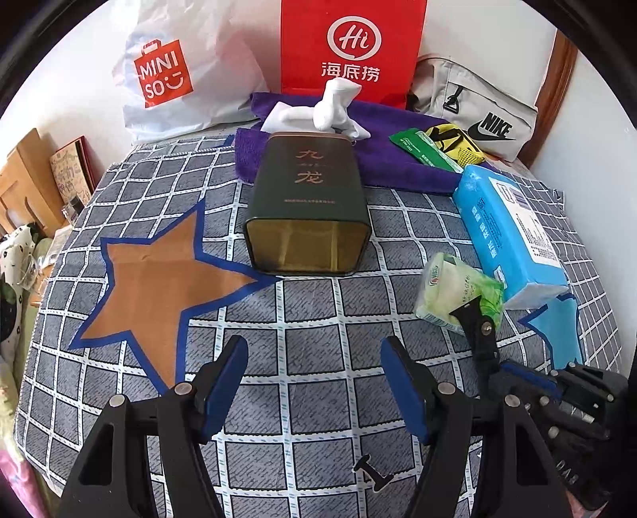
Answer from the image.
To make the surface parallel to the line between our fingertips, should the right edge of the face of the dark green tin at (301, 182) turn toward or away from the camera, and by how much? turn it toward the camera by 2 degrees
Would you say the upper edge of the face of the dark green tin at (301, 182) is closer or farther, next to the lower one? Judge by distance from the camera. farther
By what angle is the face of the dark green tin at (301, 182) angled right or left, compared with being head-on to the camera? right by 1 degree
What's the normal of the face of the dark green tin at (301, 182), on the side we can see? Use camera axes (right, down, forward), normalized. [0.07, -0.57, -0.82]
